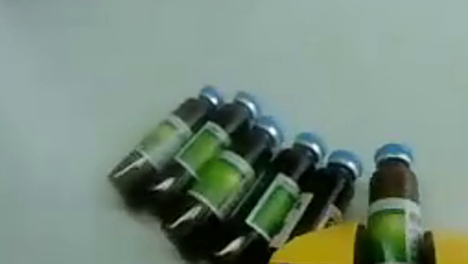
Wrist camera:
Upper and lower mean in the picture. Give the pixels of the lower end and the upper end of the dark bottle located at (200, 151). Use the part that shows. (150, 208) and (252, 95)
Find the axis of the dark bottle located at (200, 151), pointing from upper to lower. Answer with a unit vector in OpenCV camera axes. (-0.61, 0.66, -0.44)
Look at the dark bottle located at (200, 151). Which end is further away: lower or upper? the upper end
